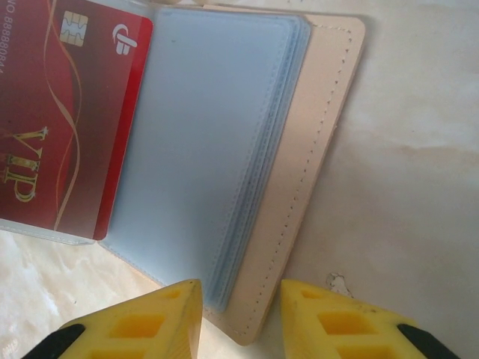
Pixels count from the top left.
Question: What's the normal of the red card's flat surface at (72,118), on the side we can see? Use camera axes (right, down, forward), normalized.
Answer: x=0.13, y=0.13, z=-0.98

